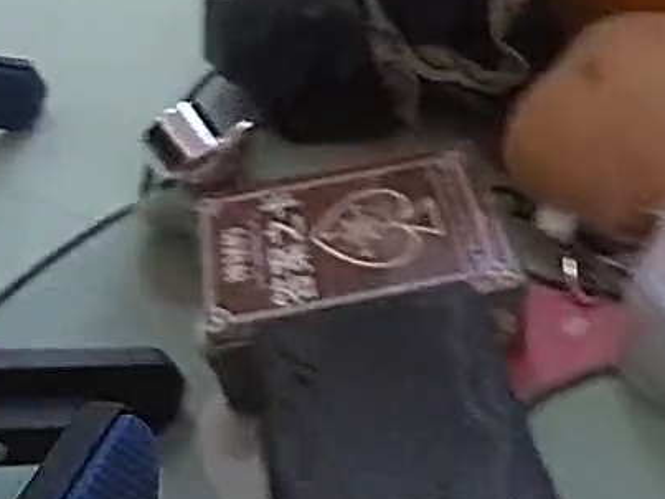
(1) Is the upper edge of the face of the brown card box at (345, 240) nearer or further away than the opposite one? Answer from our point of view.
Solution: Further away.
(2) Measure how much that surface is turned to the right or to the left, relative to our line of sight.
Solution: To the left by 11 degrees.
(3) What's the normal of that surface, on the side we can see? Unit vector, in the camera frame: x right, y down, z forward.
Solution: [-0.14, -0.71, -0.69]
